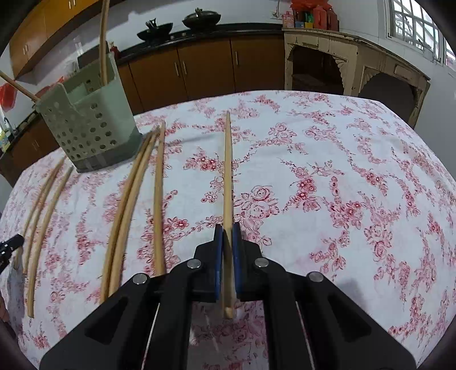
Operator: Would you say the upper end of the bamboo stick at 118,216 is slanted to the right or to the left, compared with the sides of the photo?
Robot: to the right
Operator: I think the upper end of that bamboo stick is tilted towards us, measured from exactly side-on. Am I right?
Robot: nope
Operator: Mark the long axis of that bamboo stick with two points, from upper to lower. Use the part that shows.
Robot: 151,131 and 103,304
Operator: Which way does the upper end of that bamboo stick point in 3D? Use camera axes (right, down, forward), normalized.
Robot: (-0.07, -0.76, 0.65)
